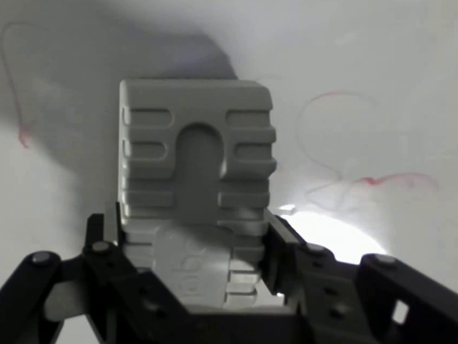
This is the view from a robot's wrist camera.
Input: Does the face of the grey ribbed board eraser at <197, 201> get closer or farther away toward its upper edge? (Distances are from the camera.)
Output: Closer
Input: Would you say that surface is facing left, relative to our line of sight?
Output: No
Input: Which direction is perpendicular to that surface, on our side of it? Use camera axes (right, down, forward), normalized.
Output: (0.31, 0.13, -0.94)
